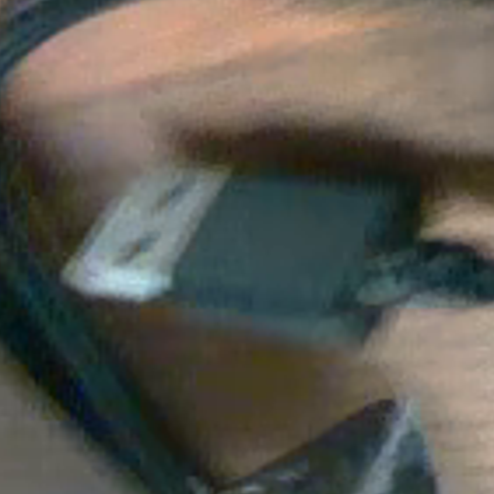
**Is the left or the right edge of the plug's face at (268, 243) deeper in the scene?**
left

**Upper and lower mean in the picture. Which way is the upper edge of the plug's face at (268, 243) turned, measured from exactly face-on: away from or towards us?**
away

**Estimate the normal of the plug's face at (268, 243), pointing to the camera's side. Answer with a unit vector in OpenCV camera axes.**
x=-0.67, y=-0.28, z=-0.69

